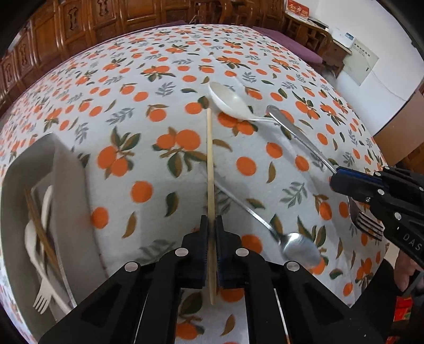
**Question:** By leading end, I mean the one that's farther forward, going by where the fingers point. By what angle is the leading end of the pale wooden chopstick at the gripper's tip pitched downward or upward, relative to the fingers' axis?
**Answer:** up by 52°

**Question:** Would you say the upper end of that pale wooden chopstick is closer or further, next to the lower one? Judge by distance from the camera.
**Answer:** further

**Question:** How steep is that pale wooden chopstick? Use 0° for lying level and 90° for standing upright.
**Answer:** 0°

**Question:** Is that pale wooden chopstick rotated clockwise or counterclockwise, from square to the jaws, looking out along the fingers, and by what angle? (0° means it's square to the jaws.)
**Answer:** CCW by 2°

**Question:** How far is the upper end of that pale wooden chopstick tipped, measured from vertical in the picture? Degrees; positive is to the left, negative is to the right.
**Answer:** 1

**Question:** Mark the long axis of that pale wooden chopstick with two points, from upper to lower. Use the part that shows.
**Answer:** [209, 108] and [213, 304]

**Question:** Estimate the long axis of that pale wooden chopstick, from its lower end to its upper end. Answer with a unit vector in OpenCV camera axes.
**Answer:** (-0.02, -0.90, 0.44)

